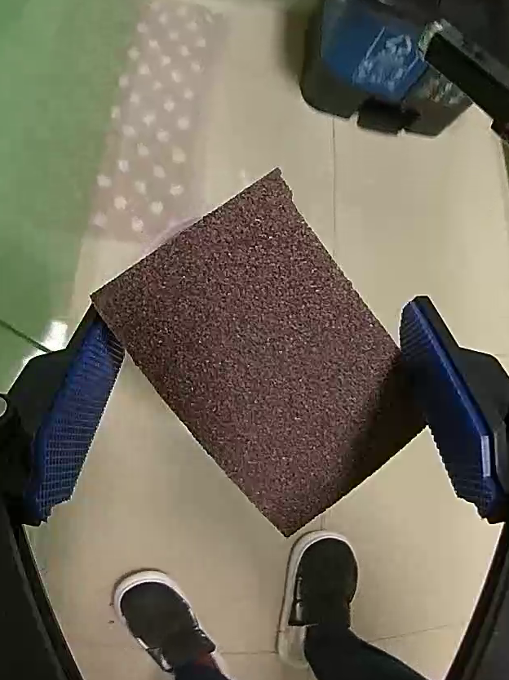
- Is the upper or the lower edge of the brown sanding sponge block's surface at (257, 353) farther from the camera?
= The lower edge
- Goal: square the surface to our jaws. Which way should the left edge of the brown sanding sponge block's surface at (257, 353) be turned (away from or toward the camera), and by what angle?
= Turn it 8° away from the camera
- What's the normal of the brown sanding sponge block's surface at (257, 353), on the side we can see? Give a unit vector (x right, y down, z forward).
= (0.13, 0.16, -0.98)
